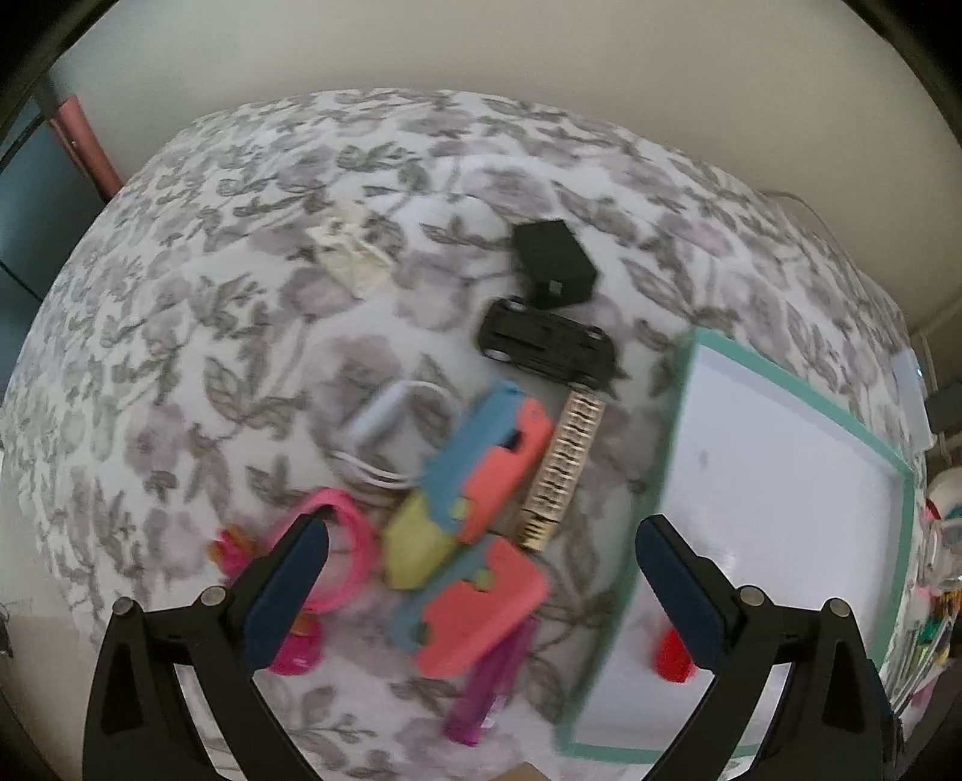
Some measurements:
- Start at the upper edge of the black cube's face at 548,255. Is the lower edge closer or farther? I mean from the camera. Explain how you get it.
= Normal (right, down, forward): (-0.02, -0.39, -0.92)
Result: closer
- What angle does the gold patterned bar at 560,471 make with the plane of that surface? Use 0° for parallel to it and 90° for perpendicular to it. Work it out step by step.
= Ends: upper 591,392; lower 526,549
Axis, lower to upper (right, down, forward): (0.42, -0.86, 0.28)
Other normal: (-0.02, -0.39, -0.92)
Result: 4 degrees
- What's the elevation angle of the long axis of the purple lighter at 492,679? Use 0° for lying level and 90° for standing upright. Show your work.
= Ends: upper 531,614; lower 450,740
Axis, lower to upper (right, down, forward): (0.45, -0.85, 0.27)
Up: (0.00, -0.35, -0.94)
Result: 3 degrees
